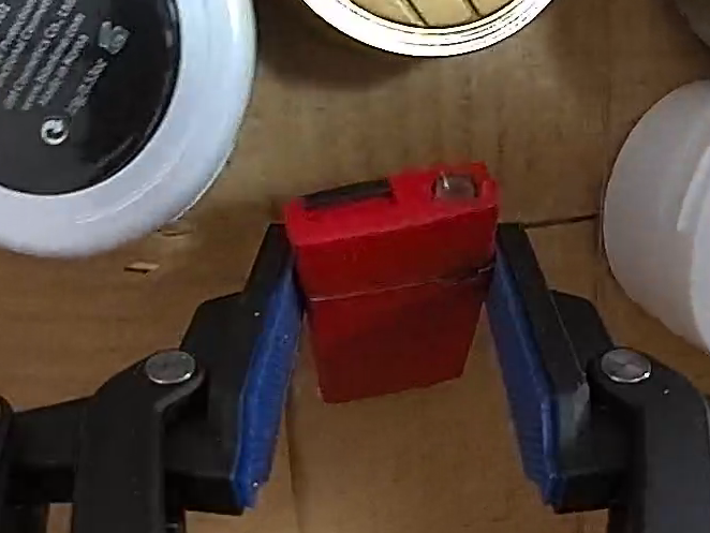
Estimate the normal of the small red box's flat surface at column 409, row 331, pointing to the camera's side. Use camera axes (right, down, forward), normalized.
[0.17, 0.78, -0.61]
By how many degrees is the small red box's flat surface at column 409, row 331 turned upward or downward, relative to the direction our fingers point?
Down by 20°.
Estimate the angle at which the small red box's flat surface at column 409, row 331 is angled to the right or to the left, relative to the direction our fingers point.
Right by 12°.
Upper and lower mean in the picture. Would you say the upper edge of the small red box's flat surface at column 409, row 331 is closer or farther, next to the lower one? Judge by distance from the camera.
Closer.
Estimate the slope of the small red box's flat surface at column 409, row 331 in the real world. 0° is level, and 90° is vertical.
31°.
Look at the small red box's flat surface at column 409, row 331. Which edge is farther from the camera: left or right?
Right.
